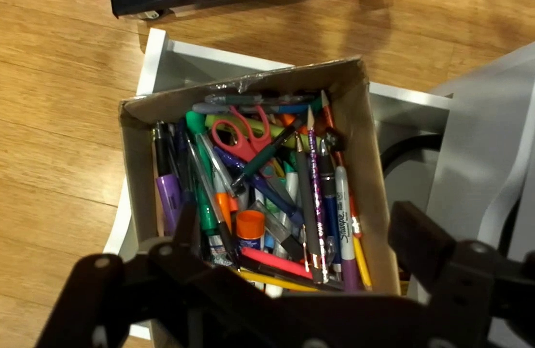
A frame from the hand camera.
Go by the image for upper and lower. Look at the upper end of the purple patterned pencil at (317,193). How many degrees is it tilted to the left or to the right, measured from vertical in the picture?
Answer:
5 degrees to the left
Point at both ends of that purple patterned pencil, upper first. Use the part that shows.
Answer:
(308,107) and (325,282)
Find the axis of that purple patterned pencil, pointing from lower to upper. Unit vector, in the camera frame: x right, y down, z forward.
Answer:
(-0.09, -1.00, 0.02)
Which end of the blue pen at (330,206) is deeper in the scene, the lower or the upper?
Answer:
The lower end
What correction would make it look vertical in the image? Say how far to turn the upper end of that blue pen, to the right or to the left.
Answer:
Turn it 7 degrees to the right
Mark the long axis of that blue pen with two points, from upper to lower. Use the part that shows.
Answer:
(322,138) and (339,276)
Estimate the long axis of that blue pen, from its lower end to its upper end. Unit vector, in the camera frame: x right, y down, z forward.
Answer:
(-0.15, -0.98, -0.16)
